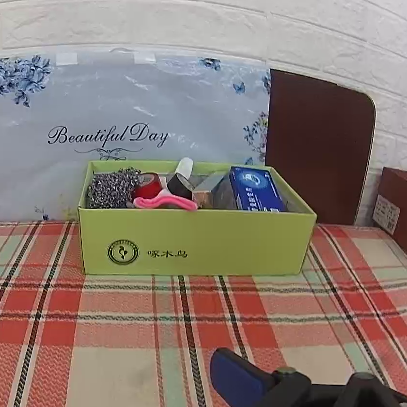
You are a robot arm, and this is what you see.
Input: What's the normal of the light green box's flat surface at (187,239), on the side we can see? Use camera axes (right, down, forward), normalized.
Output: x=0.19, y=0.46, z=-0.87
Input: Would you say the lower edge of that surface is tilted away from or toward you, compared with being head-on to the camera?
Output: away
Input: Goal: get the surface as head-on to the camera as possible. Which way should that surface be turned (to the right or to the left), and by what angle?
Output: turn it left by 10°
